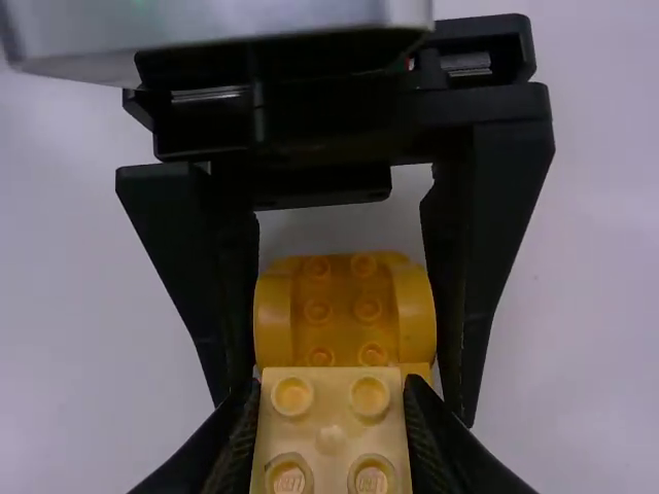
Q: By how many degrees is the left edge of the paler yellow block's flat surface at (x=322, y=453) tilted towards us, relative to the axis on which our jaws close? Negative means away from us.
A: 0
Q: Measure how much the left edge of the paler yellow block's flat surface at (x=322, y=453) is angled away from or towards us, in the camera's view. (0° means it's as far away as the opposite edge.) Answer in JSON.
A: {"direction": "away", "degrees": 2}
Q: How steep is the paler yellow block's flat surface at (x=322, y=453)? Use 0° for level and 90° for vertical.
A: 3 deg.
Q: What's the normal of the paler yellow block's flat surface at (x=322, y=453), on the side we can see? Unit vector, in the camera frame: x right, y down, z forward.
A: (-0.02, -0.51, -0.86)
